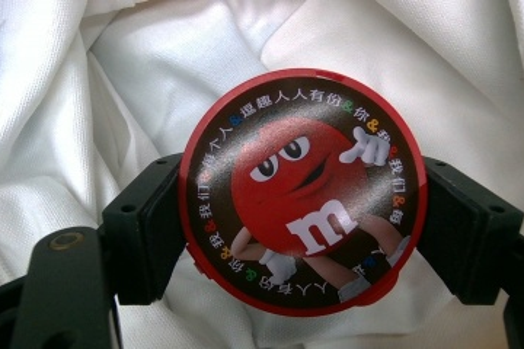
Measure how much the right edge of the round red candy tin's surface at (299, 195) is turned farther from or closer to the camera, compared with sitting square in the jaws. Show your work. Normal (right, down, forward): [-0.08, -0.01, -1.00]
Line between the fingertips: [1.00, 0.00, -0.05]
Result: 2° closer to the camera
